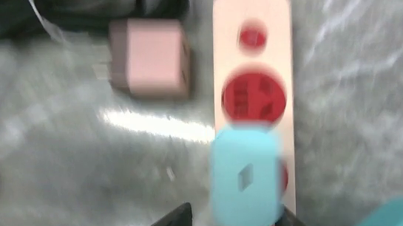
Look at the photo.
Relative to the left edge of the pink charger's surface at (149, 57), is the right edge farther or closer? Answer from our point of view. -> closer
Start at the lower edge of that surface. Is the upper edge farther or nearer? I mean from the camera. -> farther
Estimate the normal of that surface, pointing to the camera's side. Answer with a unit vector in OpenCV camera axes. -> x=-0.18, y=-0.24, z=-0.95
